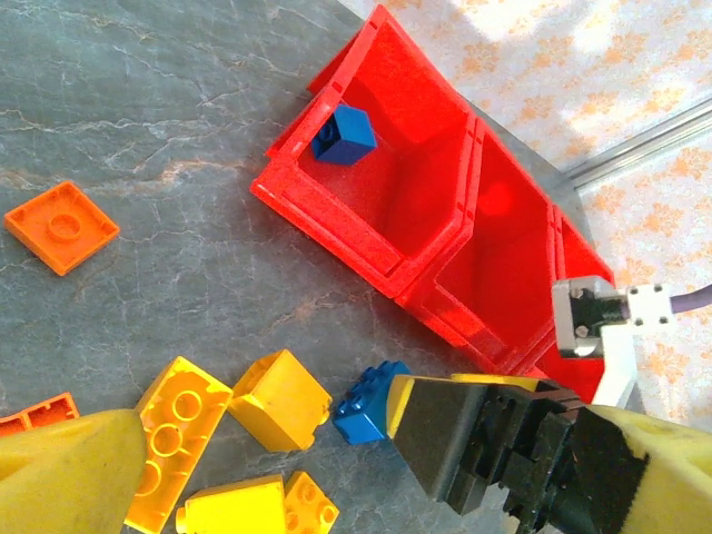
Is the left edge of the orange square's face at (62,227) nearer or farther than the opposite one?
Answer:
nearer
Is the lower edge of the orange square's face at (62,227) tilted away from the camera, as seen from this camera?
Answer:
no
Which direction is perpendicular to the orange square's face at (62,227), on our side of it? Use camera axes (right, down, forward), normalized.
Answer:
[0.66, -0.27, -0.70]
